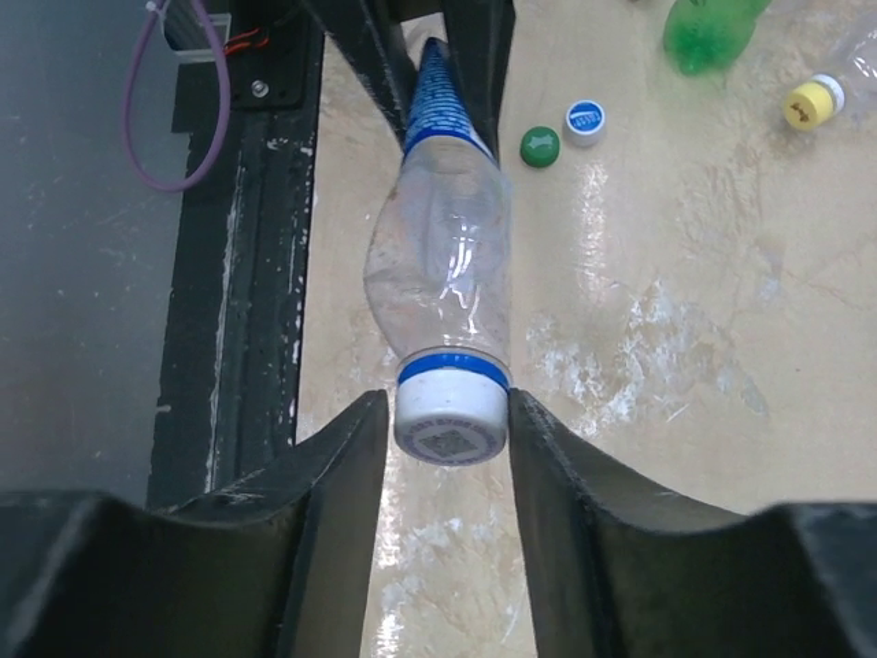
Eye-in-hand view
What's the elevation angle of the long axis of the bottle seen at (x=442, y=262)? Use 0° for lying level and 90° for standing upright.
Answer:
18 deg.
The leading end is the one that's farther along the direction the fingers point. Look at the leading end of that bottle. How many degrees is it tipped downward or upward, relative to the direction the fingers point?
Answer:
12 deg upward.
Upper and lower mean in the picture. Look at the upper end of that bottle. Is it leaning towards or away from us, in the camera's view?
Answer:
Away from us.
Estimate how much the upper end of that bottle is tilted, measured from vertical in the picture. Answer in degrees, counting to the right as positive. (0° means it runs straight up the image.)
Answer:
-1
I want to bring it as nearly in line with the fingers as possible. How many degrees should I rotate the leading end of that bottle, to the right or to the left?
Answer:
Turn it 2 deg to the right.
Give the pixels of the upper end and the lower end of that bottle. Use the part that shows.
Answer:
(x=437, y=38) and (x=448, y=464)
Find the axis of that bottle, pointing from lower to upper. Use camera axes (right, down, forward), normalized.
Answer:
x=-0.02, y=-0.87, z=0.48
